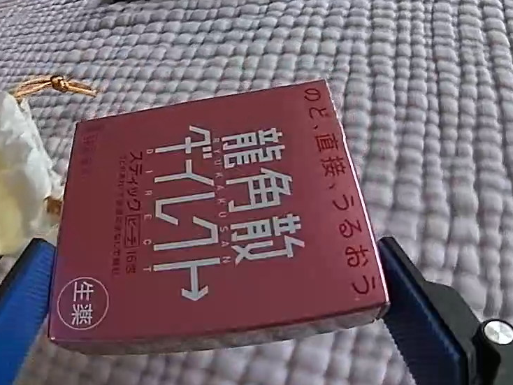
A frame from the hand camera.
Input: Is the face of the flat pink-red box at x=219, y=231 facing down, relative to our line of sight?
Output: Nope
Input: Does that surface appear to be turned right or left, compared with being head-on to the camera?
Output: Left
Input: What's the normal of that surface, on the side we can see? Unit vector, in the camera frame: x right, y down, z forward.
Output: (-0.10, -0.51, -0.85)
